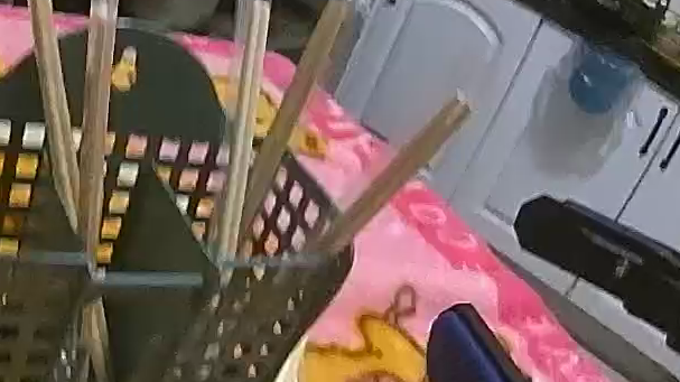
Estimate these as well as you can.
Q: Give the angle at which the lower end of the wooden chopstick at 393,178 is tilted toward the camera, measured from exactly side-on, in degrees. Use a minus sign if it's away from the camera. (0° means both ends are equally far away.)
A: -24
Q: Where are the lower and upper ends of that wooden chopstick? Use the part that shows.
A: 318,255 and 465,99
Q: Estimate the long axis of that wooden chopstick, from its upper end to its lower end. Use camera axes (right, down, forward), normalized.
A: [-0.61, 0.65, 0.46]
